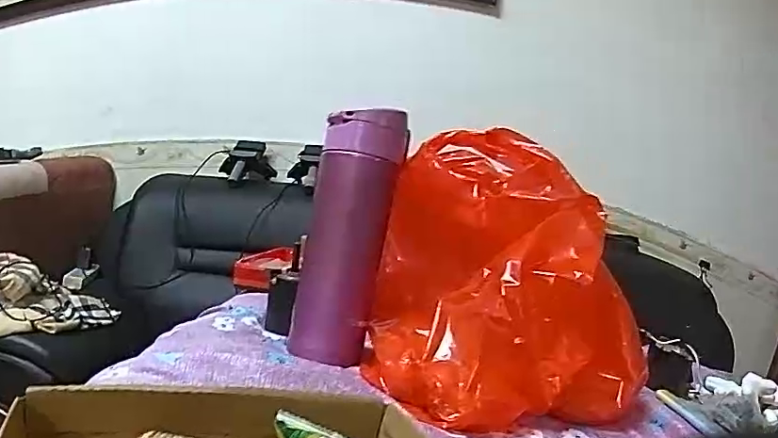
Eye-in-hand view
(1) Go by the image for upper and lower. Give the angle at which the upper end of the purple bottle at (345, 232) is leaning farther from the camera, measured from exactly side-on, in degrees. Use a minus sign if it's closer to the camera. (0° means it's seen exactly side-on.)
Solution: 3
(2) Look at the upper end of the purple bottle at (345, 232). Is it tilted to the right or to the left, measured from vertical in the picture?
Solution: Right.
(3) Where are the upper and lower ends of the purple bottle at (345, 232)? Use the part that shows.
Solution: (365, 102) and (324, 364)
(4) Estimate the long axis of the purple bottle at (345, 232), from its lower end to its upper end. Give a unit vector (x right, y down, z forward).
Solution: (0.17, -0.98, 0.08)
